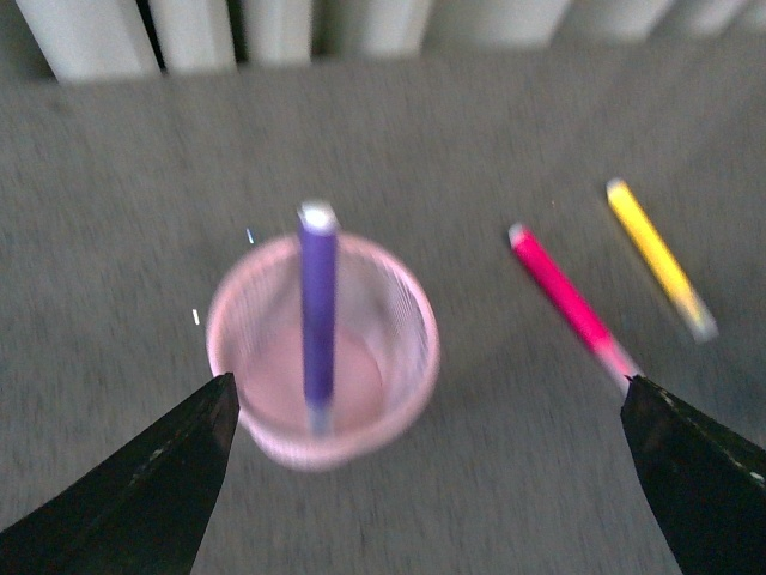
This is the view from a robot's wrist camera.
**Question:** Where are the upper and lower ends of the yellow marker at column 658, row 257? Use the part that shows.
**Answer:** column 610, row 181 and column 710, row 338

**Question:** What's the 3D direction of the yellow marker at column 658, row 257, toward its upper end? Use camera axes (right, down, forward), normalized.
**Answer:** [-0.35, -0.87, 0.36]

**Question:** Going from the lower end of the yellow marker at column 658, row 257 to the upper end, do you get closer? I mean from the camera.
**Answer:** no

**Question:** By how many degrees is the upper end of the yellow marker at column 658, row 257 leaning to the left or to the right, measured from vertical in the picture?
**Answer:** left by 33°

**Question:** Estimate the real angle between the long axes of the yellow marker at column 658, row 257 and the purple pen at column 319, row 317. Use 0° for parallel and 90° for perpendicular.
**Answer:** 60°

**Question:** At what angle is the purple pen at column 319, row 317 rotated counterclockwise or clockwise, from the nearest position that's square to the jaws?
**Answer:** CW by 4°

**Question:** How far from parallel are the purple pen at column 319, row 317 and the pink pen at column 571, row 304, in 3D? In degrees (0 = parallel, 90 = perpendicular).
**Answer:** 61°

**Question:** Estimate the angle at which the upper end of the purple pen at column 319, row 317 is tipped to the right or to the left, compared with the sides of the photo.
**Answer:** right by 1°

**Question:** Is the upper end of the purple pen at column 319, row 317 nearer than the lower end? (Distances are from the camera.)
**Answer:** yes

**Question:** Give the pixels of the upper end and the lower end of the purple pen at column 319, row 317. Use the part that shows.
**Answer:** column 322, row 201 and column 317, row 435

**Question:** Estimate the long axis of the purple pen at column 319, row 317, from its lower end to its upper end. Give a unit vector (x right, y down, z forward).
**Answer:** [0.09, -0.83, -0.55]

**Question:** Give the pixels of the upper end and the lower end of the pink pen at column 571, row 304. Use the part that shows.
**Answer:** column 511, row 227 and column 637, row 388

